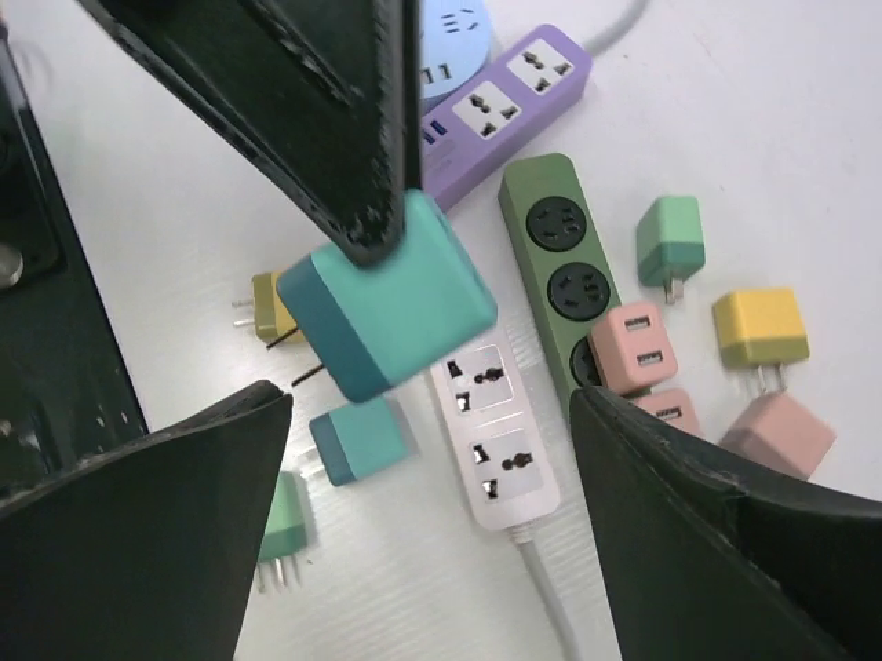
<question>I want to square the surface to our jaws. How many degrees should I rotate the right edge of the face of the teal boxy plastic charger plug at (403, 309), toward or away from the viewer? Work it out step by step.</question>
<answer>Normal (right, down, forward): [-0.08, 0.24, -0.97]
Line between the fingertips: [1.00, 0.01, 0.01]
Result: turn it away from the viewer by 5 degrees</answer>
